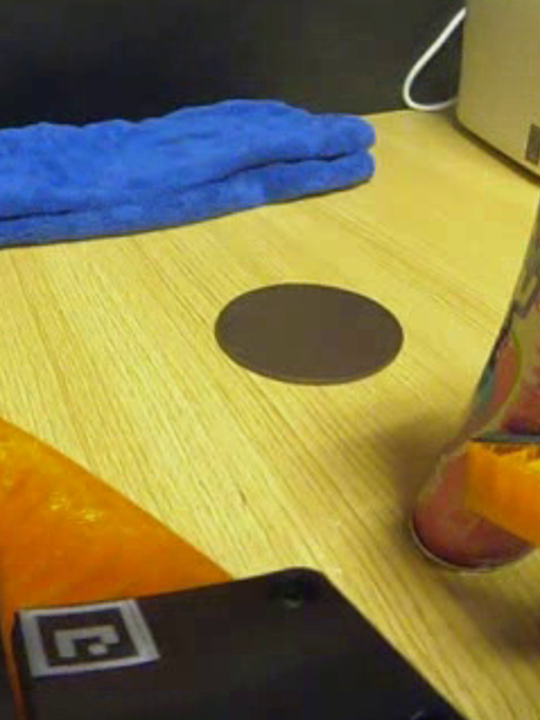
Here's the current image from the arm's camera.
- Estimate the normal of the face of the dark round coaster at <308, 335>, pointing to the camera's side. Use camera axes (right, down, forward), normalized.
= (0.12, -0.78, -0.61)
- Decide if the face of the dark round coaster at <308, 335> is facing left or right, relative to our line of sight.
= Right.
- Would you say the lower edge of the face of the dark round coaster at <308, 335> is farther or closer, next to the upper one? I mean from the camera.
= Closer.
